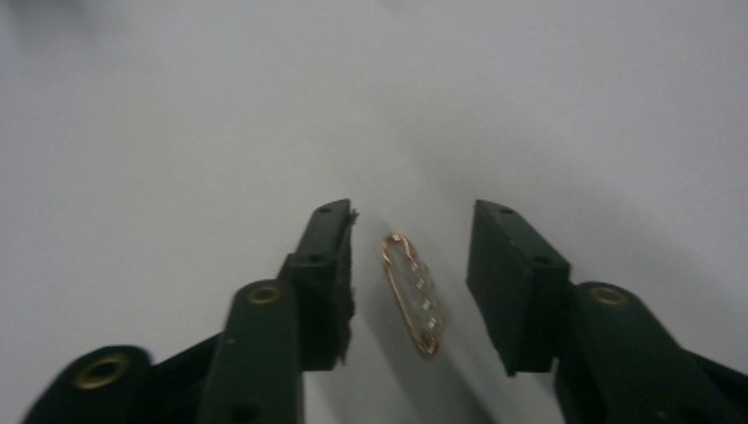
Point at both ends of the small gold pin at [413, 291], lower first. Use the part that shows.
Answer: [438, 353] and [390, 233]
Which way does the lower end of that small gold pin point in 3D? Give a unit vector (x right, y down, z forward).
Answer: (0.33, 0.83, -0.45)
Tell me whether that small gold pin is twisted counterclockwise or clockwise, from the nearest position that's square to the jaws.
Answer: Counterclockwise.
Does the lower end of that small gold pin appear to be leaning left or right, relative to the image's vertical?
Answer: Right.
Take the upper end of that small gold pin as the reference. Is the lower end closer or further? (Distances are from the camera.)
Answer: Closer.
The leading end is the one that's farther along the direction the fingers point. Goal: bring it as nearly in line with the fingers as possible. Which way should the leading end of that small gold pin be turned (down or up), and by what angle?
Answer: Turn it down by 43°.
